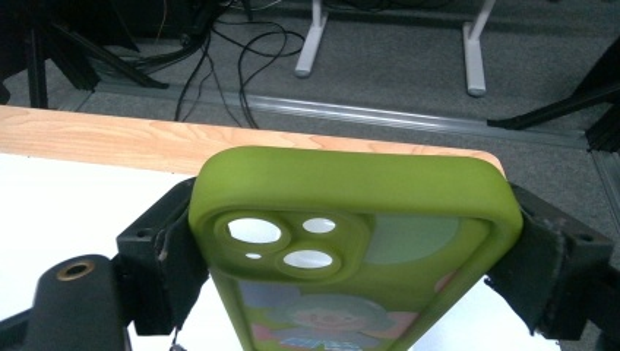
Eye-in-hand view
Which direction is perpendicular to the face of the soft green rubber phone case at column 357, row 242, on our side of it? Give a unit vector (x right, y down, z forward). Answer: (-0.02, 0.72, -0.70)
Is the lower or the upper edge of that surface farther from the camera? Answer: Lower.
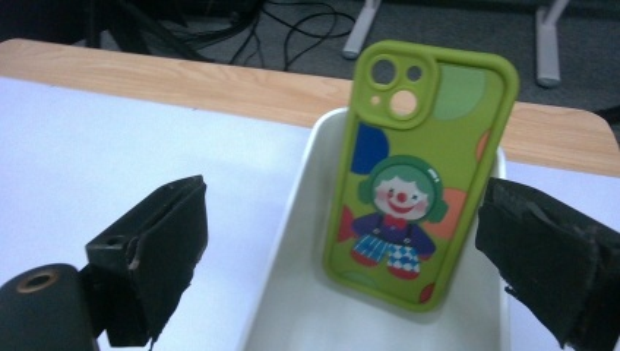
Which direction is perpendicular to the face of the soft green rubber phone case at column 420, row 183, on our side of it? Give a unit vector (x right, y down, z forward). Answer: (-0.37, 0.32, -0.87)
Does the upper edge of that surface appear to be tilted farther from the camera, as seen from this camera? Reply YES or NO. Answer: NO
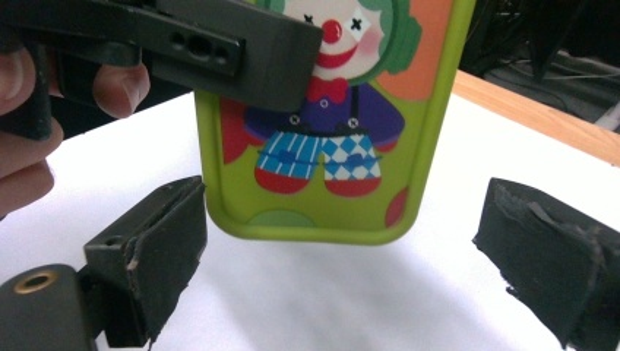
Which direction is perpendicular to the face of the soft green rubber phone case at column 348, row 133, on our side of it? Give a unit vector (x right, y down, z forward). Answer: (-0.03, 0.46, -0.89)
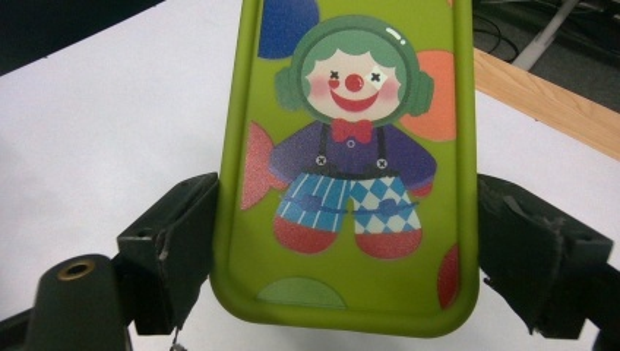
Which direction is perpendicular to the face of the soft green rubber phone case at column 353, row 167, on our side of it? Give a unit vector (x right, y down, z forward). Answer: (-0.05, -0.15, -0.99)
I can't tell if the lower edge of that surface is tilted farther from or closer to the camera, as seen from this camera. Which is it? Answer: Closer.
